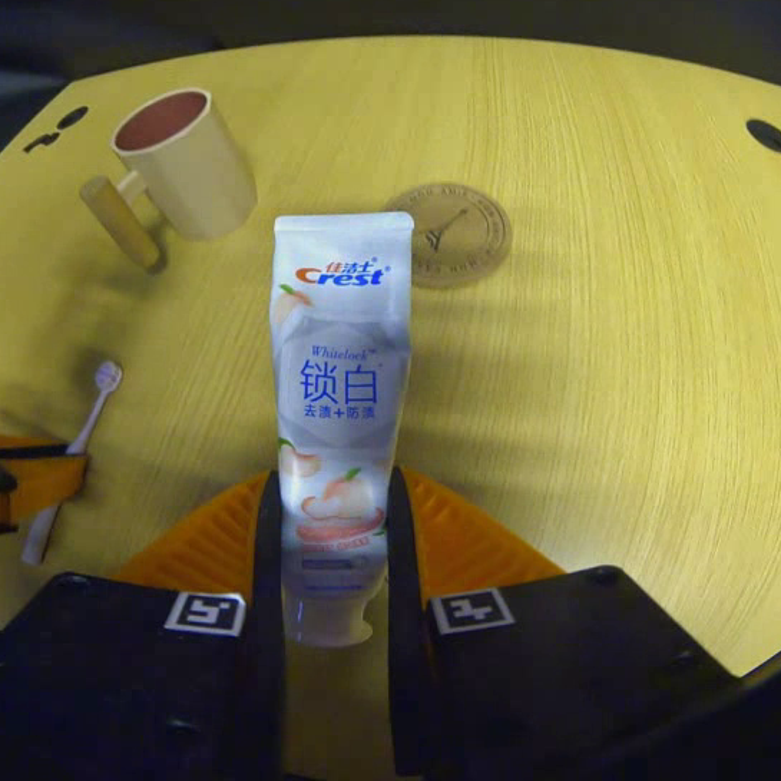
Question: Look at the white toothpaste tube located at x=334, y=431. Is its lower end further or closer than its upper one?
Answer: further

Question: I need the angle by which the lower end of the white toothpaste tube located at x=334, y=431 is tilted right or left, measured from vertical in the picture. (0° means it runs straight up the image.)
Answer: left by 1 degree

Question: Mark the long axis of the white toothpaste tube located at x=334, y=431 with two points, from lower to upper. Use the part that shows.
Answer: x=331, y=645 and x=337, y=211

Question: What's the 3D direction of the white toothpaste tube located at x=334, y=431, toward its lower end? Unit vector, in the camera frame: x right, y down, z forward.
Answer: [-0.02, 0.98, 0.21]

